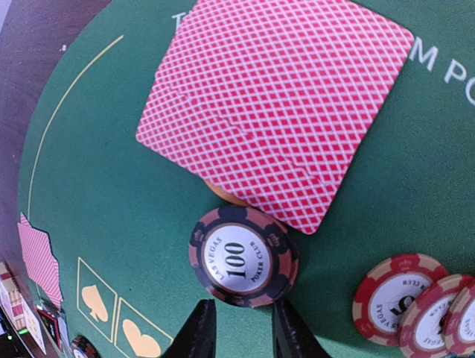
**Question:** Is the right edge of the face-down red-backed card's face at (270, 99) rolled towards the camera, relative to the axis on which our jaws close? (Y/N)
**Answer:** Y

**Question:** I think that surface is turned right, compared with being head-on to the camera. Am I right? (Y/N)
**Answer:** N

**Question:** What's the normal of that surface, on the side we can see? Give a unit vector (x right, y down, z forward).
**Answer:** [-0.39, 0.06, -0.92]

